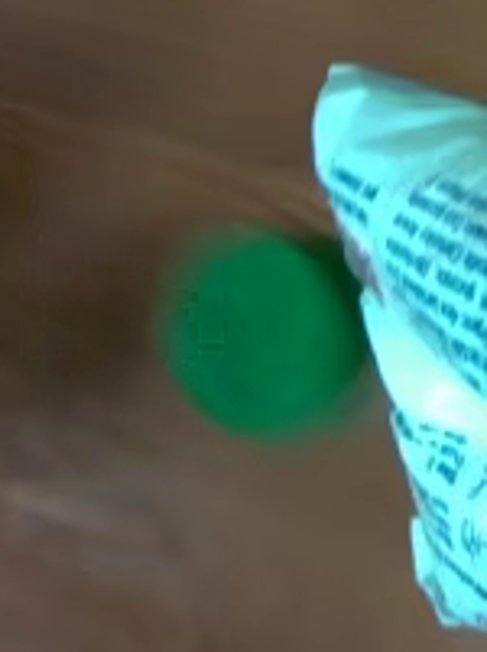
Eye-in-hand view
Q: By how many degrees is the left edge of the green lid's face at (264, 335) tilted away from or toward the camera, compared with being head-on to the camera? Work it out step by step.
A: Normal (right, down, forward): (-0.70, 0.06, -0.72)
Result: Away by 43 degrees
